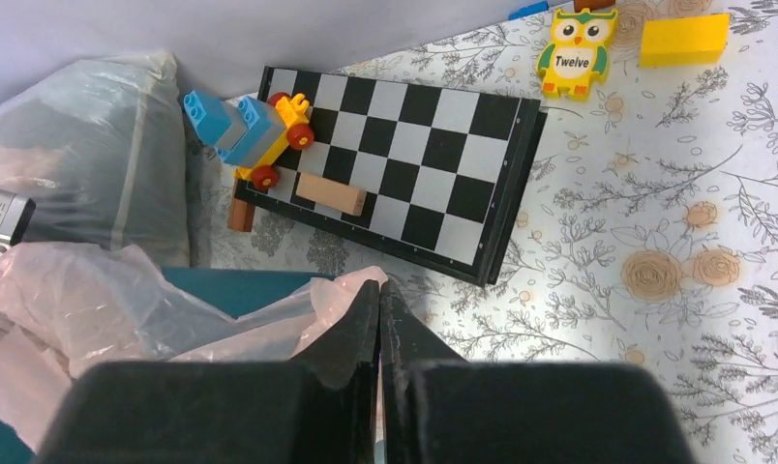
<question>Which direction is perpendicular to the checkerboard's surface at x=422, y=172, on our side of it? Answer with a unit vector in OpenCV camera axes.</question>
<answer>(-0.48, -0.04, -0.88)</answer>
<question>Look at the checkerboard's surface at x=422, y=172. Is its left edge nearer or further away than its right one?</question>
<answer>further away</answer>
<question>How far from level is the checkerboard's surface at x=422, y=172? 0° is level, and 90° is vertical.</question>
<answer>0°</answer>
